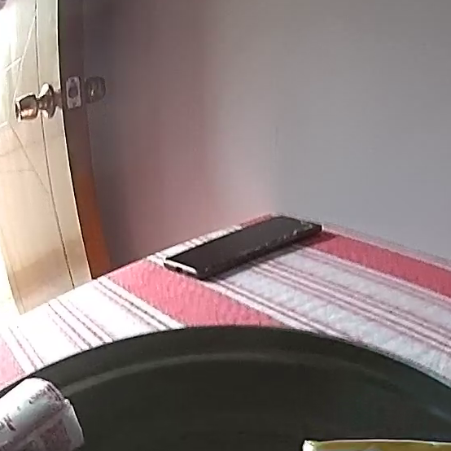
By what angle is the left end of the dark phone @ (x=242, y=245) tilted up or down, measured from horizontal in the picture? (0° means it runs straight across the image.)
20° down.
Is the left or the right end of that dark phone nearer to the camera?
Left.
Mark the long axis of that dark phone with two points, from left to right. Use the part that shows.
(x=168, y=274) and (x=319, y=219)
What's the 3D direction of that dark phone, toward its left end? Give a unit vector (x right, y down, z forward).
(-0.84, 0.27, -0.47)
